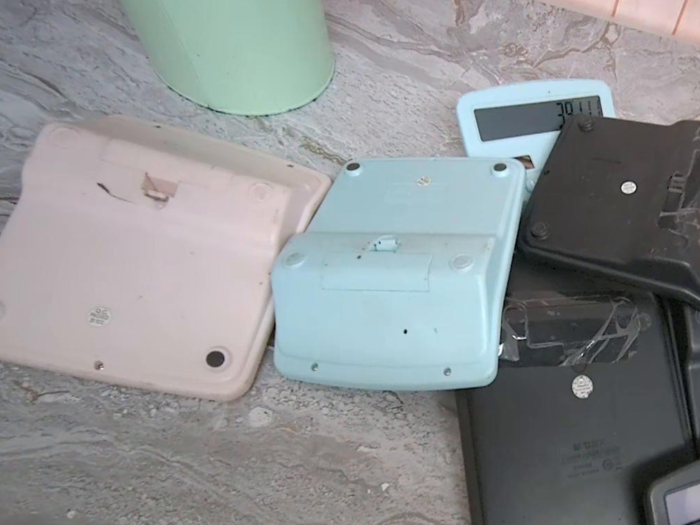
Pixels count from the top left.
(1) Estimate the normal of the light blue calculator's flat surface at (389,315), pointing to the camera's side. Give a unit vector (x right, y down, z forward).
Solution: [-0.52, -0.02, -0.86]
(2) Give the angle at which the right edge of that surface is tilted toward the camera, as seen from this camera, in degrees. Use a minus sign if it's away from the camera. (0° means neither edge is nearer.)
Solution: 27
